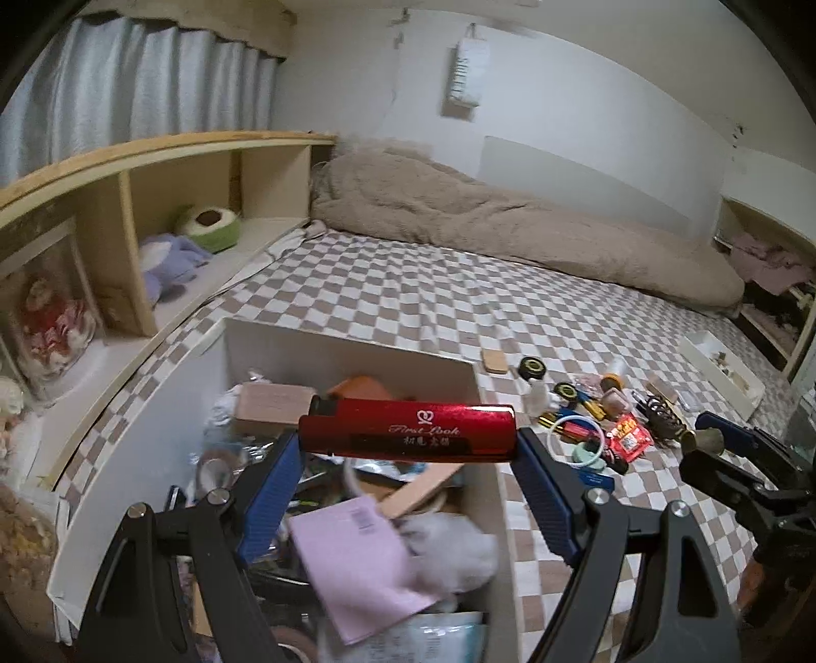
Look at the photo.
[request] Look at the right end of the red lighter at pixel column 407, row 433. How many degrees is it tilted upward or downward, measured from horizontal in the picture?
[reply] downward by 4 degrees
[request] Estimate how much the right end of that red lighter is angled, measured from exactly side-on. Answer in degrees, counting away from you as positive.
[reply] 0
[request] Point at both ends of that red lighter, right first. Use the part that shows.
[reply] column 517, row 436 and column 298, row 423
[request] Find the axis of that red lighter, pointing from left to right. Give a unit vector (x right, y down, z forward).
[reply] [1.00, 0.06, -0.02]
